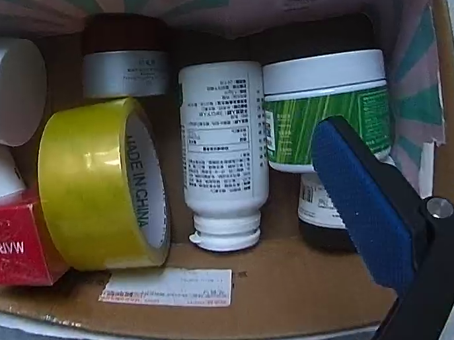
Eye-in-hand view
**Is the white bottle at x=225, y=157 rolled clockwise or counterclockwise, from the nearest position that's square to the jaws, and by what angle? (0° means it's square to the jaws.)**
6° CCW.

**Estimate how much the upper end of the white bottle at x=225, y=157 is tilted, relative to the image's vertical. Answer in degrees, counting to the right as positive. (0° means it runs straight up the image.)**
-4

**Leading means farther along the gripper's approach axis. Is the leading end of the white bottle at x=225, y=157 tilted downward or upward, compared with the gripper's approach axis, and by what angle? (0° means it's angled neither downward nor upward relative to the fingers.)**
64° up.

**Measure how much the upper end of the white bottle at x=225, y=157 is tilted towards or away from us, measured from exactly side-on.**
13° towards.

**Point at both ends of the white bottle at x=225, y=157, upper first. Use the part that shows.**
x=216, y=63 and x=230, y=251

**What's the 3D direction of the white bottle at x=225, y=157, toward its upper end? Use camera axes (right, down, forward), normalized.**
[-0.08, -0.97, -0.24]

